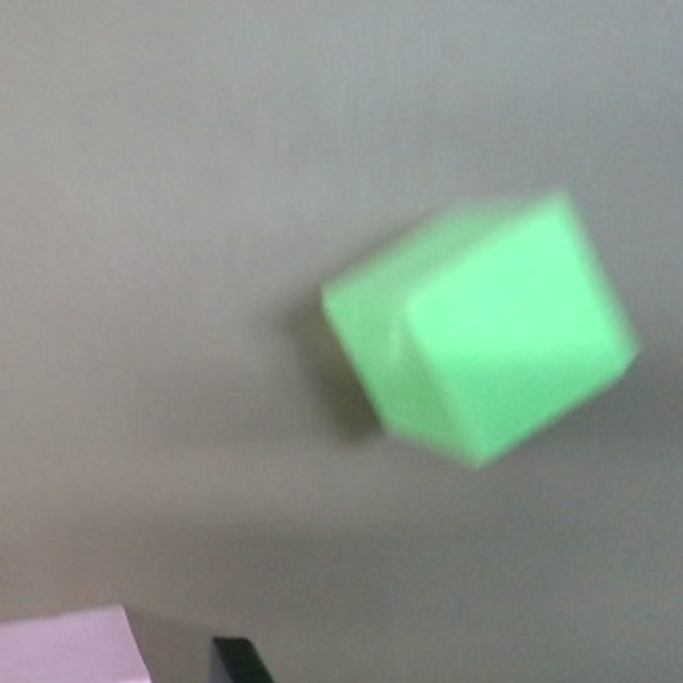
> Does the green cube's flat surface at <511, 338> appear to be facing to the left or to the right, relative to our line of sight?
To the right.
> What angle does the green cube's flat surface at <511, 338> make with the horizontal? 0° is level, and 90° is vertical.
3°.
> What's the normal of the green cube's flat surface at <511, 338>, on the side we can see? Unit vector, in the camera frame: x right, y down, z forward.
x=0.37, y=0.09, z=-0.93
